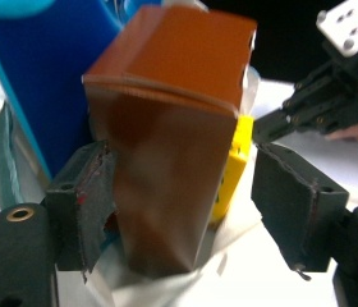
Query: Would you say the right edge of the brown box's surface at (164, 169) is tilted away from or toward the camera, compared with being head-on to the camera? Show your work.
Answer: Normal (right, down, forward): [-0.19, 0.68, -0.71]
Result: toward the camera
